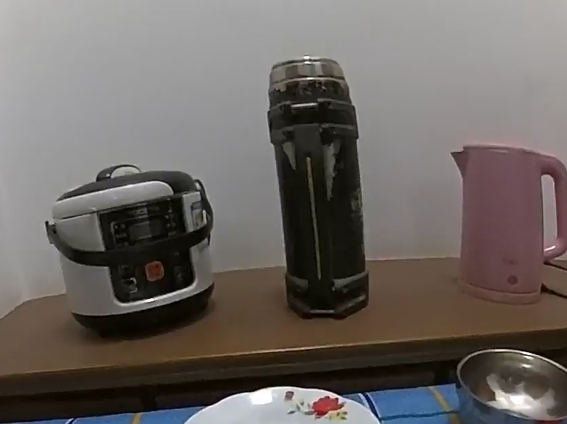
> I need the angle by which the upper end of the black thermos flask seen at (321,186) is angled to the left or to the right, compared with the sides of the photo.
3 degrees left.
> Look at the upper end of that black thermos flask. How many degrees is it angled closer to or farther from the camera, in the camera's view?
0 degrees.
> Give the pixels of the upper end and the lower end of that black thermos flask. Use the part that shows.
(310,56) and (325,317)
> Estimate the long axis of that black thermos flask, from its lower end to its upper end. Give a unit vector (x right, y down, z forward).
x=-0.05, y=-1.00, z=-0.07
